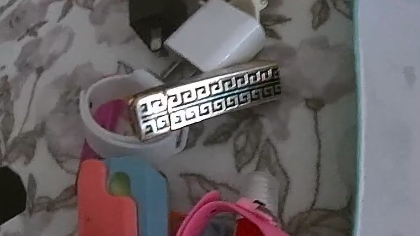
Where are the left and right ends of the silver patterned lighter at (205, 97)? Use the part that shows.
(131, 123) and (281, 74)
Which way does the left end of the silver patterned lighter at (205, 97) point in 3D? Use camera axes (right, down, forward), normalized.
(-0.88, 0.31, -0.37)
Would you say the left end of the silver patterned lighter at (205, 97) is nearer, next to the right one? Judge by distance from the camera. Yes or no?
Yes.
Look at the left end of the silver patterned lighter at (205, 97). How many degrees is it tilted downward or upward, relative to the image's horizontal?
18° downward.
